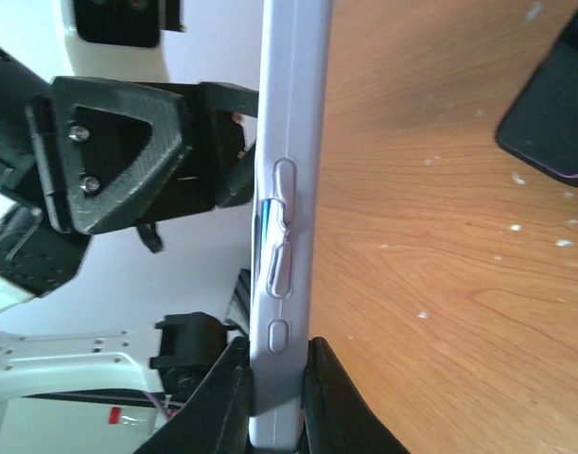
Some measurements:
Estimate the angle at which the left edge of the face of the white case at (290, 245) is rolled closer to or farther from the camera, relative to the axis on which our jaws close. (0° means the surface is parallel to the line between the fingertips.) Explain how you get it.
Normal (right, down, forward): [0.05, 0.17, -0.98]
Line between the fingertips: [1.00, -0.01, 0.02]
Result: 2° closer
